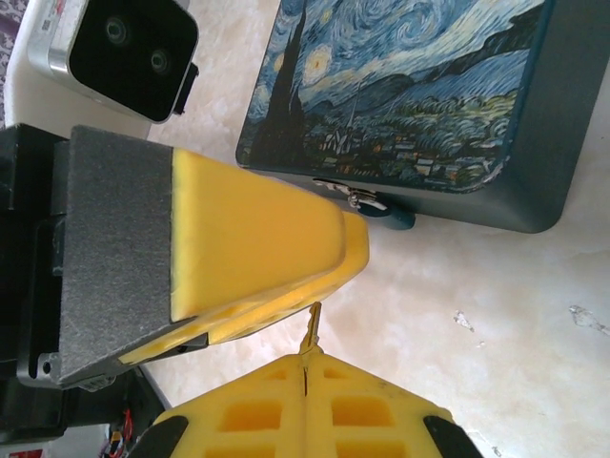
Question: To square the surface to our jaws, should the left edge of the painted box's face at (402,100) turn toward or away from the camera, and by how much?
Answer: turn it 47° toward the camera

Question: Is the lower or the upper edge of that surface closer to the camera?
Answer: the lower edge

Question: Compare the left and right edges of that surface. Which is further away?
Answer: the left edge

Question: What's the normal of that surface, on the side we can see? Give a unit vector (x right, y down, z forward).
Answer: [-0.73, -0.22, -0.65]

